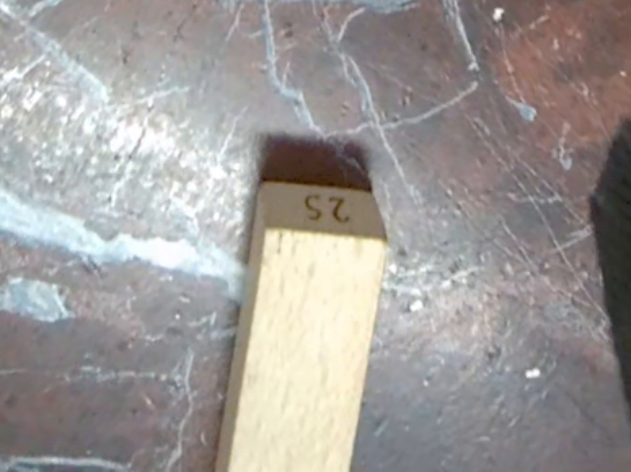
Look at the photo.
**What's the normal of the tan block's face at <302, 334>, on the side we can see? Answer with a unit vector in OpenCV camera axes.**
(0.09, 0.58, -0.81)

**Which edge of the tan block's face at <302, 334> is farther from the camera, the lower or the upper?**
lower

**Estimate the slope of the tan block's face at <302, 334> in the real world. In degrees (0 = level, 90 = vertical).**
2 deg

